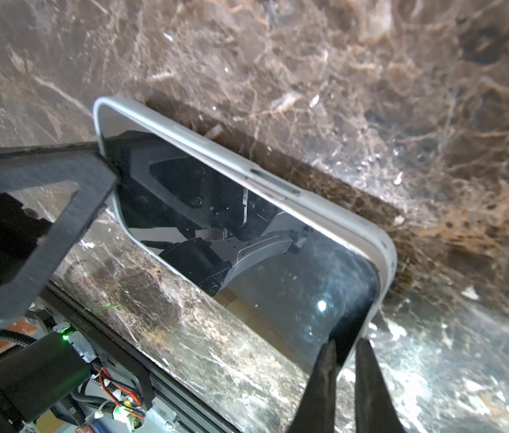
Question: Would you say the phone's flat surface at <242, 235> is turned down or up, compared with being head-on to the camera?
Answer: Down.

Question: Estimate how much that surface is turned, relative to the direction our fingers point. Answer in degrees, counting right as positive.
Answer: -25

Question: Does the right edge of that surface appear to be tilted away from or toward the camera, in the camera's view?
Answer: Toward the camera.

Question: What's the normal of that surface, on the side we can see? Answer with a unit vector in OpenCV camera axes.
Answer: x=-0.68, y=0.35, z=-0.65

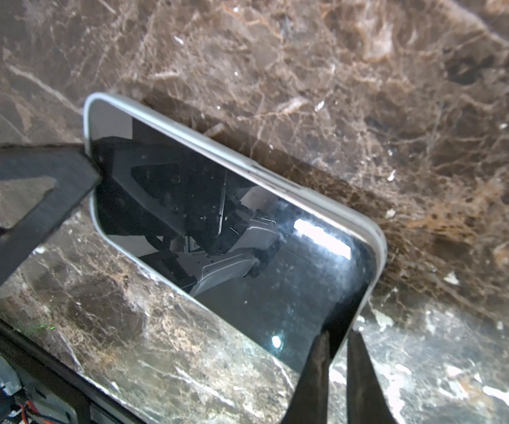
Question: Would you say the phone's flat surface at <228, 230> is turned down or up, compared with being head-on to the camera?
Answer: Down.

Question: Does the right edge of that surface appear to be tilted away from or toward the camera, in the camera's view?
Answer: Toward the camera.

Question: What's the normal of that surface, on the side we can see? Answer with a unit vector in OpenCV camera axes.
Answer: x=-0.61, y=0.27, z=-0.75

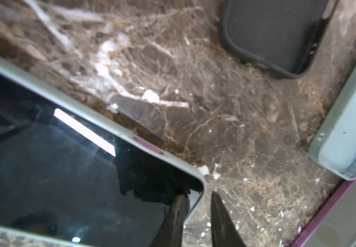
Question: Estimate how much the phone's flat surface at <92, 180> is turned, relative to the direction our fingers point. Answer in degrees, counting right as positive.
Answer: 13

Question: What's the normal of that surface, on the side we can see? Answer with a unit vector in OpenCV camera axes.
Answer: x=0.10, y=0.27, z=-0.96

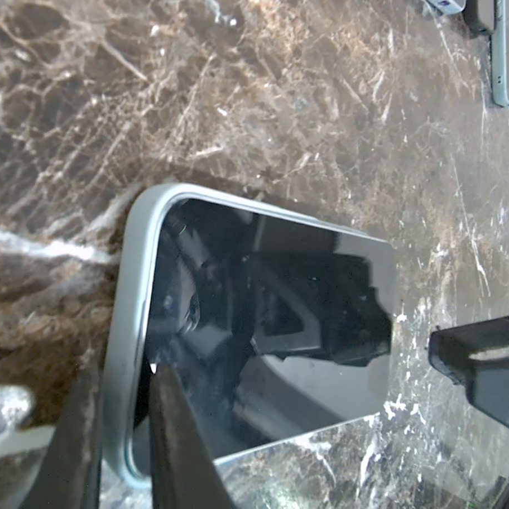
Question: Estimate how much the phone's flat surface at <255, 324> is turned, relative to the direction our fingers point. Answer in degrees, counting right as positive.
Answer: 38

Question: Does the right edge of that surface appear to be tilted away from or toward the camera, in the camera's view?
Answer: Away from the camera.

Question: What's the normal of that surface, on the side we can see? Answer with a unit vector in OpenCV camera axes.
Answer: x=0.82, y=0.13, z=-0.56

